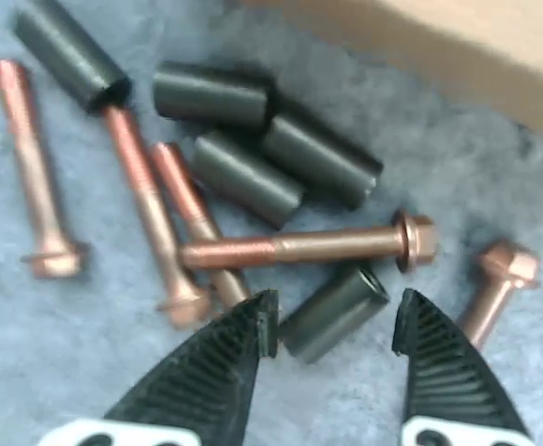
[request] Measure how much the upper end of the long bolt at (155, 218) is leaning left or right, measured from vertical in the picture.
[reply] Left by 19°.
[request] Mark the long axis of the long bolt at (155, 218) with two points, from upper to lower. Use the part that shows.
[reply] (116, 104) and (191, 325)
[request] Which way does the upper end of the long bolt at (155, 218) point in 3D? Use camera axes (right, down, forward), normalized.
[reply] x=-0.31, y=-0.95, z=-0.02
